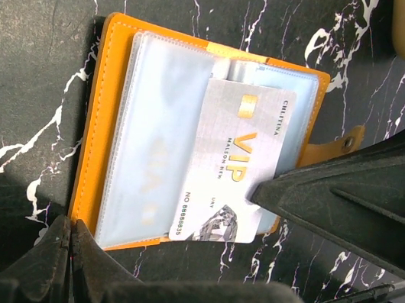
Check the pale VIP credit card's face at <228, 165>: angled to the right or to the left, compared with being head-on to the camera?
To the right
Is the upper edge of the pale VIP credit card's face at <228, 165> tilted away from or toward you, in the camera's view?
Toward me
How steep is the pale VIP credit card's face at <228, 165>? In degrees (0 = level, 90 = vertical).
9°
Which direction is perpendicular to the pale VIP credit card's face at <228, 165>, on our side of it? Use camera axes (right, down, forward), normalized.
[0.61, 0.27, -0.75]
